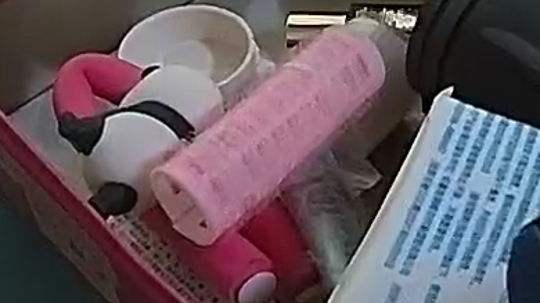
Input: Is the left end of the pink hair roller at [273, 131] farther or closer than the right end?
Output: Closer
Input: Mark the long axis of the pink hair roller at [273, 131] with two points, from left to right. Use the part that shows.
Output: [169, 222] and [375, 37]
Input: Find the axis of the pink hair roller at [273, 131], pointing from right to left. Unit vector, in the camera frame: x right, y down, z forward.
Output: x=-0.66, y=0.60, z=-0.45
